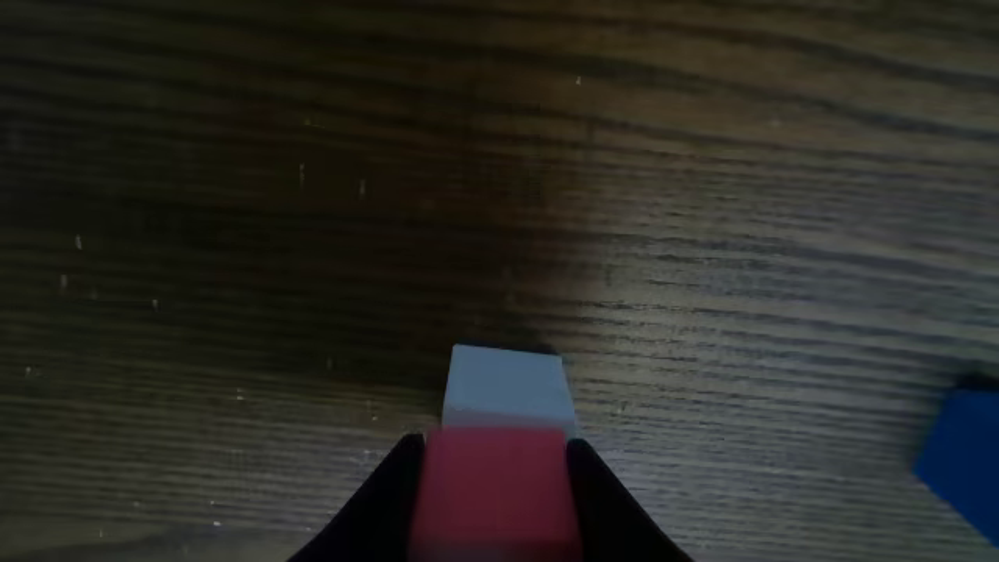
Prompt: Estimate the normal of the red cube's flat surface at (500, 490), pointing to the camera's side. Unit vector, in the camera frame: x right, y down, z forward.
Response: (0.06, -0.93, -0.37)

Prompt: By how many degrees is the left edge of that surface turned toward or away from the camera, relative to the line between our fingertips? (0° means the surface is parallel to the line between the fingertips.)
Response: Toward by 4 degrees.

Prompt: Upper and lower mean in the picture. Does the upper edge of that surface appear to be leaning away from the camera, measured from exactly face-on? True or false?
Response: True.

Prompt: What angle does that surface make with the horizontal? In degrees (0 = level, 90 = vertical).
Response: 86 degrees.

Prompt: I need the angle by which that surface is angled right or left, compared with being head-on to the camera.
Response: Right by 5 degrees.

